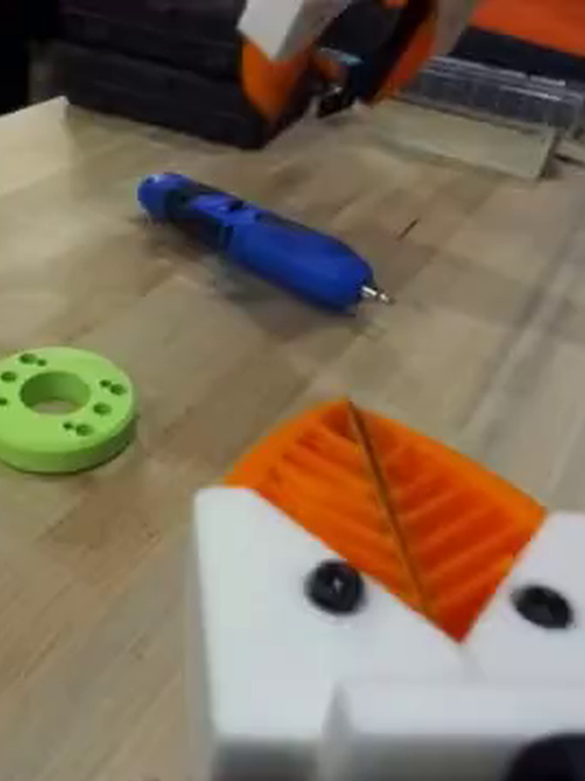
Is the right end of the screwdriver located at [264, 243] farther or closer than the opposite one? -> Closer.
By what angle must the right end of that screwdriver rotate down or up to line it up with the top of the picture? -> Turn it 26° up.
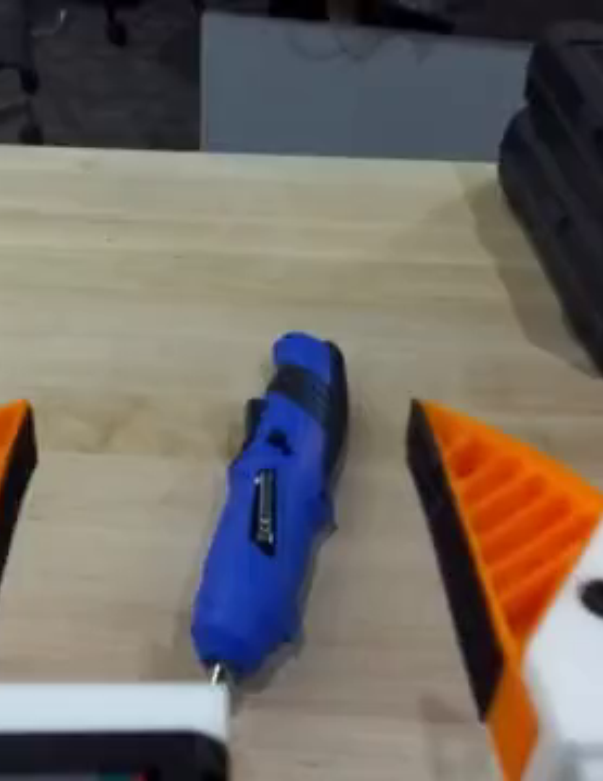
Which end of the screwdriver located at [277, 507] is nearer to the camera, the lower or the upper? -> Lower.
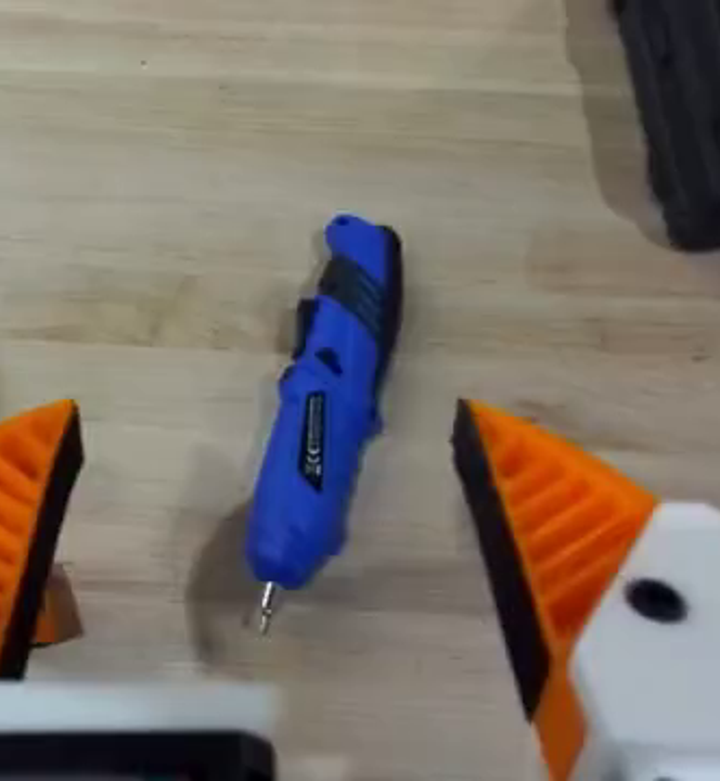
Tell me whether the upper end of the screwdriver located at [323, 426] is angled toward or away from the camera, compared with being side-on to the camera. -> Away.
